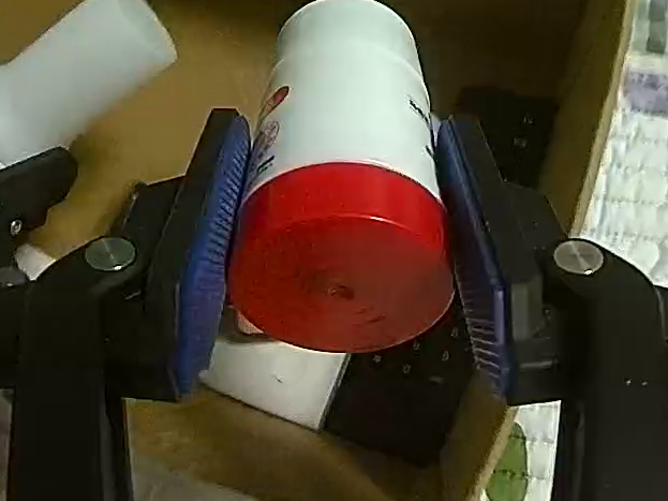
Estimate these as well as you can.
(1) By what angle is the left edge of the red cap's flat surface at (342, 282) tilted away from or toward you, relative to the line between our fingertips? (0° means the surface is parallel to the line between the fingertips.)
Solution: 1 degree away from me
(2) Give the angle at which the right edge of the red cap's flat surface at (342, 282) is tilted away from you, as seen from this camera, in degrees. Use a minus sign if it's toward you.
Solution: -2
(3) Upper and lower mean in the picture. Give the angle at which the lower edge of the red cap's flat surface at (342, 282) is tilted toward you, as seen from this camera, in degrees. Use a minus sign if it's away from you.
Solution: -50
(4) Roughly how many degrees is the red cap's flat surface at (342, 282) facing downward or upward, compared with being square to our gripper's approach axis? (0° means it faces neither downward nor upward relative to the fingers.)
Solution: 7 degrees downward
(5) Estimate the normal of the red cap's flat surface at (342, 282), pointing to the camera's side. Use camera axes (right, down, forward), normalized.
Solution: [-0.03, 0.73, -0.68]
